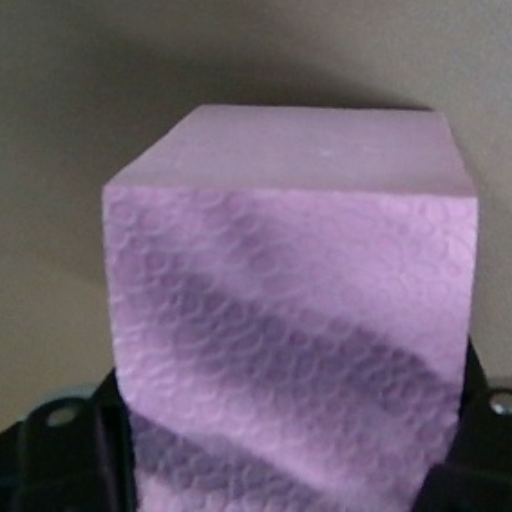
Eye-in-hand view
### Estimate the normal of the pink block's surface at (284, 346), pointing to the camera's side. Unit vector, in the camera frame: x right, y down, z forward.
(-0.14, 0.37, -0.92)

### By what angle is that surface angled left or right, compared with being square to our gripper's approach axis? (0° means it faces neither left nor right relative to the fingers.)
Left by 1°

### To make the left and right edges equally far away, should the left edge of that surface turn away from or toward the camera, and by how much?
Turn it toward the camera by 6°

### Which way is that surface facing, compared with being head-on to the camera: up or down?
Down

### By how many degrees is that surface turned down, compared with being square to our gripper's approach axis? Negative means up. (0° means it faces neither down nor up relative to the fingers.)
1

